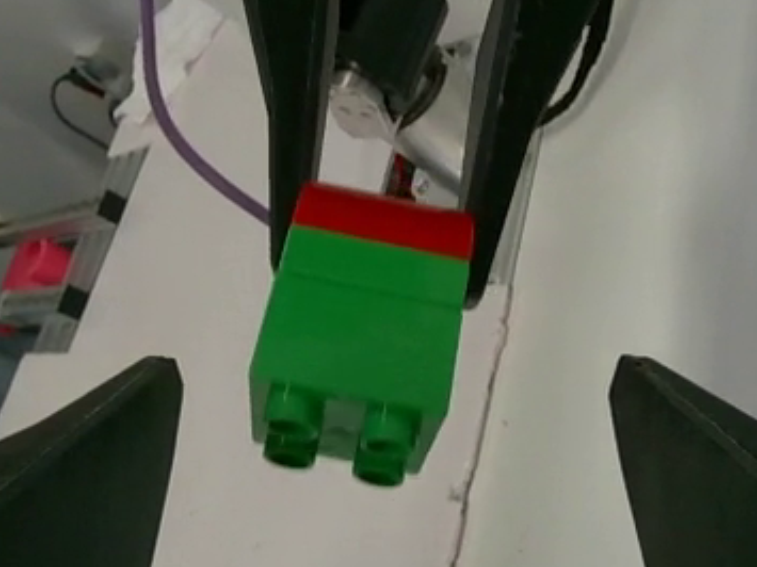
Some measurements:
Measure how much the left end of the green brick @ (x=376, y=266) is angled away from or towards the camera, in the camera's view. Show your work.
Ends: left (x=284, y=246); right (x=467, y=285)
Axis, right to left (right, down, forward): x=-0.98, y=-0.21, z=0.00
Result: 1° away
